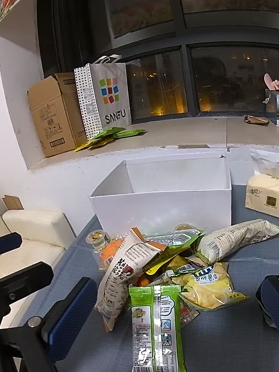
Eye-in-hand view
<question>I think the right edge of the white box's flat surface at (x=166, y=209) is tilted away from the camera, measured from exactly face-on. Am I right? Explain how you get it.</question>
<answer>Normal (right, down, forward): x=-0.30, y=0.49, z=-0.82
Result: no</answer>
